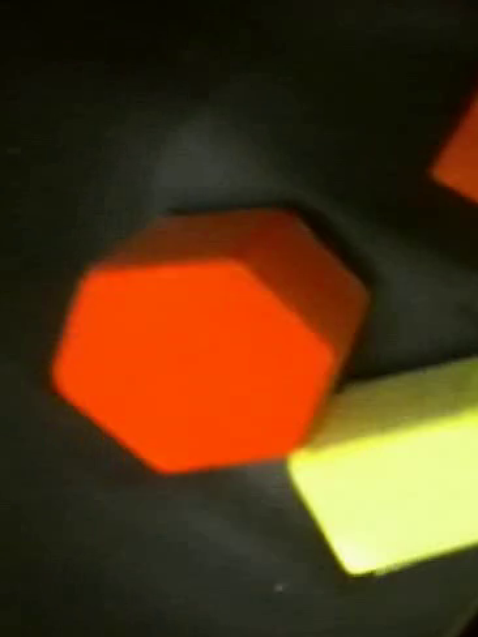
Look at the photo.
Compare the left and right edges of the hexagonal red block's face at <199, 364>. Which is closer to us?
the right edge
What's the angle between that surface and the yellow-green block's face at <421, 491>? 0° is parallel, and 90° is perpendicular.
2 deg
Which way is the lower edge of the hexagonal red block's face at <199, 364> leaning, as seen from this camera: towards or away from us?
away from us
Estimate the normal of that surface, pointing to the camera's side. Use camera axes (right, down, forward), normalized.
(-0.24, 0.38, -0.90)
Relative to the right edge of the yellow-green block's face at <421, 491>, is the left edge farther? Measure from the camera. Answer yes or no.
yes
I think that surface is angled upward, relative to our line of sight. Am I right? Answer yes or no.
no
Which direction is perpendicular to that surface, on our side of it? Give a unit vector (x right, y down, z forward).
(-0.27, 0.39, -0.88)
